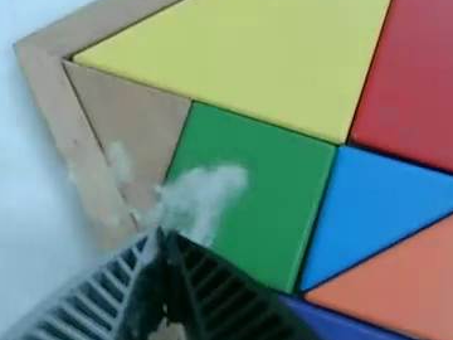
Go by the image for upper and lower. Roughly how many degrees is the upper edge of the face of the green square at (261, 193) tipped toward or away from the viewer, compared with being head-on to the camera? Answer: 3 deg away from the viewer
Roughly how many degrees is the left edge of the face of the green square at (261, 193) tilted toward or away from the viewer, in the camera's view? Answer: 3 deg away from the viewer
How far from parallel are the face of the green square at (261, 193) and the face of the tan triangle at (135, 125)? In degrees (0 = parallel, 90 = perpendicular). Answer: 3 deg
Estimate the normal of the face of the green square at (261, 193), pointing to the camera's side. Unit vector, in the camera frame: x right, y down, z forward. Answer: x=-0.11, y=-0.10, z=-0.99
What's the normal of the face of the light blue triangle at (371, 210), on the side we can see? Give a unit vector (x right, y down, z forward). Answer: x=-0.06, y=-0.09, z=-0.99
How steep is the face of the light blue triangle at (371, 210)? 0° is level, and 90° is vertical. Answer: 3 deg
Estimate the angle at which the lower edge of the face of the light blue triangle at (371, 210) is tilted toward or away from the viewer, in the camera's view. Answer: 2 deg toward the viewer
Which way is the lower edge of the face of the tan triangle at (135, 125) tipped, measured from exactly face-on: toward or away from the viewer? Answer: toward the viewer
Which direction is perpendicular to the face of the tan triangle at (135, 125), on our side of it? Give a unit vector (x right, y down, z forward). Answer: x=-0.07, y=-0.09, z=-0.99
